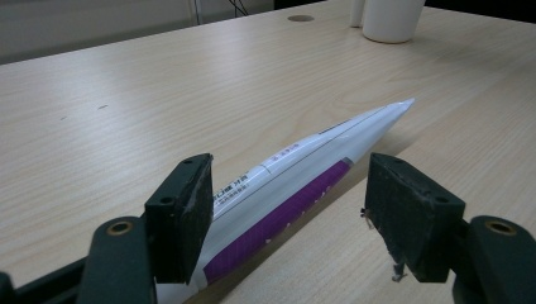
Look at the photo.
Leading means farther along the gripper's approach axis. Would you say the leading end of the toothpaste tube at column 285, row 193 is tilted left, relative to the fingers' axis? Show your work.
Ends: right column 406, row 91; left column 157, row 300
Axis, left to right (right, down, forward): x=0.72, y=-0.51, z=0.47
Fingers: x=0.00, y=-0.30, z=0.95
Result: No.
